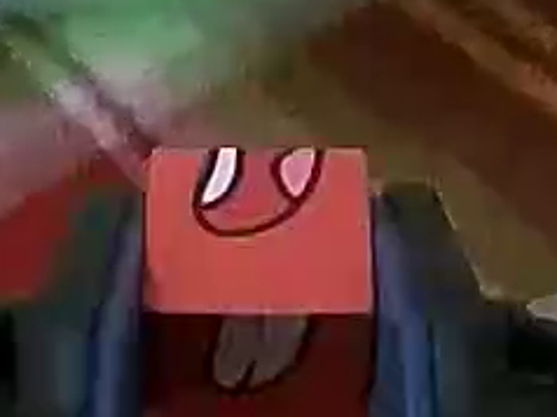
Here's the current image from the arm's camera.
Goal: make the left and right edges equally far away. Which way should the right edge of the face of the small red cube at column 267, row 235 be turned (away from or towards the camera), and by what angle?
turn it away from the camera by 3 deg

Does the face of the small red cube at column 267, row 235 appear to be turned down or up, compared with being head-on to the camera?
up

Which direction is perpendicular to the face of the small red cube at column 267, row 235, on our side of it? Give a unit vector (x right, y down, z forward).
(-0.03, -0.61, -0.79)

